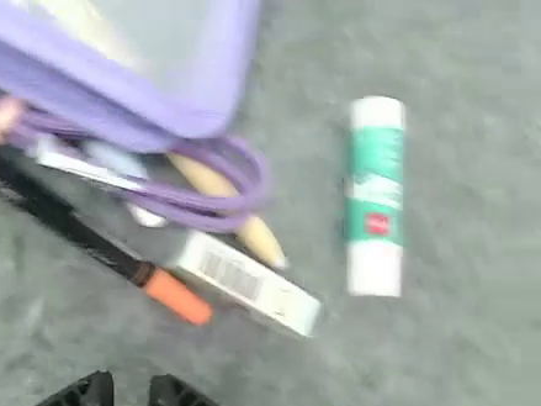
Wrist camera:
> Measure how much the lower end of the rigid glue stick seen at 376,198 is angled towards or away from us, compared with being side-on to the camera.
16° towards.
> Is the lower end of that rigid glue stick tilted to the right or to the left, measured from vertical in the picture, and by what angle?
0°.
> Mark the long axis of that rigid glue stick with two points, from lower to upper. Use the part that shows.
376,295 and 376,95
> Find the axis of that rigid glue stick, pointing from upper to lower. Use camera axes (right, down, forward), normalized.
(0.00, 0.97, -0.26)
